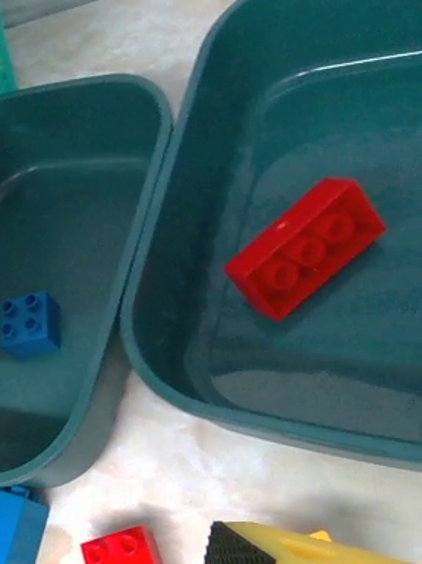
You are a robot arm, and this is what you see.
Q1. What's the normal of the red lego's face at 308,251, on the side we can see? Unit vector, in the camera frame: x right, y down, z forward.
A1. [0.40, 0.23, -0.89]

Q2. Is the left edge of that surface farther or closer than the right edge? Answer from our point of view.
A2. Closer.

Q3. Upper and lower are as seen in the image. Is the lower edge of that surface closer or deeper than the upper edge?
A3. Deeper.

